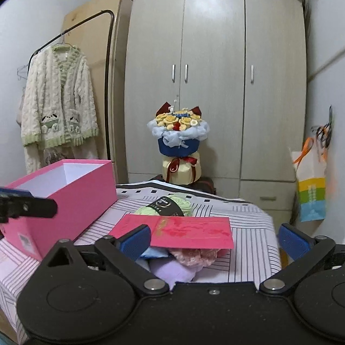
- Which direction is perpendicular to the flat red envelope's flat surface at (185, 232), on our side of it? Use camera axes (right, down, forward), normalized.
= x=-0.04, y=-0.97, z=-0.25
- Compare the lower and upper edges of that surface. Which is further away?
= Upper
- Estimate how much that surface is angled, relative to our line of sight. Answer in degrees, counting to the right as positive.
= -4
